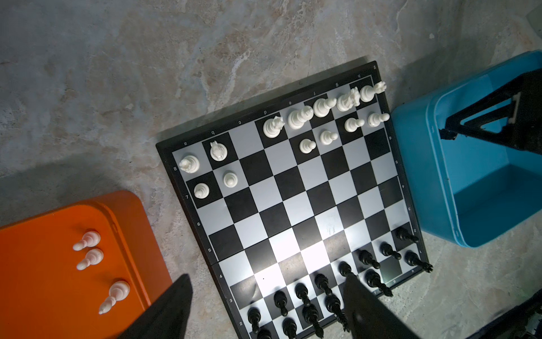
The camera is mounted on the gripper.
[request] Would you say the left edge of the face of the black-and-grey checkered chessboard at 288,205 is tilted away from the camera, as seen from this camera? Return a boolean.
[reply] False
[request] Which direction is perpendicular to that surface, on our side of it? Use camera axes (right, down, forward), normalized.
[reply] (0.19, 0.05, -0.98)
